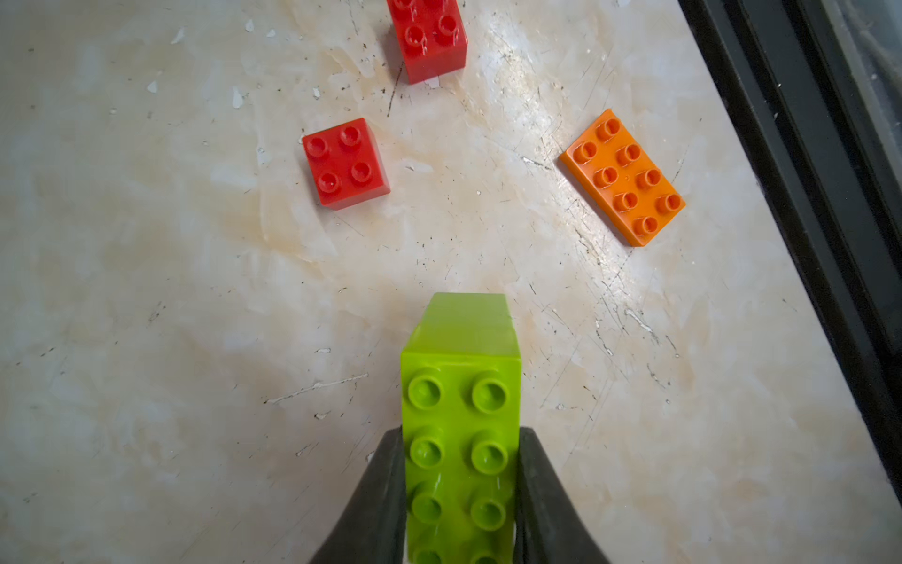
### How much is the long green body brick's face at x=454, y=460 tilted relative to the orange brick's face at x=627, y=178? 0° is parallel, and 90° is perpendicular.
5°

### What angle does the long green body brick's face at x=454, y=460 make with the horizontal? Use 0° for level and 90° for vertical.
7°

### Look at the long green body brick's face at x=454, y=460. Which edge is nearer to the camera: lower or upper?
upper

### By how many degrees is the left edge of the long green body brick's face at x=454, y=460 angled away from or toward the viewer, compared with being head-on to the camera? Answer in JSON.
{"direction": "away", "degrees": 5}

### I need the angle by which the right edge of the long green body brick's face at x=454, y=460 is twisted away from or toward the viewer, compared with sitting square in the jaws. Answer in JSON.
{"direction": "toward", "degrees": 4}

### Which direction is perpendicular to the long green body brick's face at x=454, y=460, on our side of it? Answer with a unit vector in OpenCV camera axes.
x=-0.09, y=0.14, z=-0.99

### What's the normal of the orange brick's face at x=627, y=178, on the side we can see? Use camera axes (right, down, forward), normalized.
x=-0.01, y=0.09, z=-1.00

